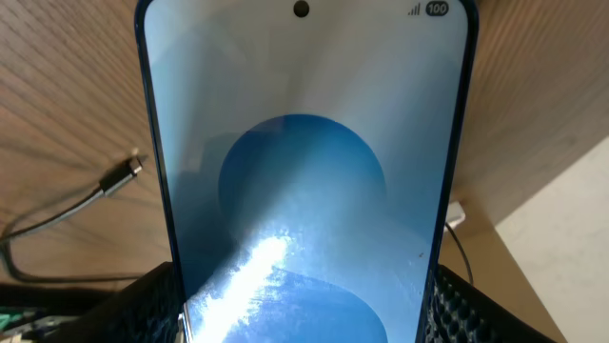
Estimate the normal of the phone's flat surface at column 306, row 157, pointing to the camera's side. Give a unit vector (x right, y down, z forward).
[-0.04, 0.32, -0.95]
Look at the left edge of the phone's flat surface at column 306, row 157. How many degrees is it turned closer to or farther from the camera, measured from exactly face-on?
2 degrees farther from the camera.
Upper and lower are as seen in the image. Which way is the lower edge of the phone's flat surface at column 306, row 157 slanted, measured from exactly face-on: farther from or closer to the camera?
Farther from the camera.
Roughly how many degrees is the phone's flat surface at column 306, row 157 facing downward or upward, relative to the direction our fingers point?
8 degrees upward.
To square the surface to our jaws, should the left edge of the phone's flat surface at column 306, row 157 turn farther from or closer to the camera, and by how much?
Turn it 2 degrees closer to the camera.
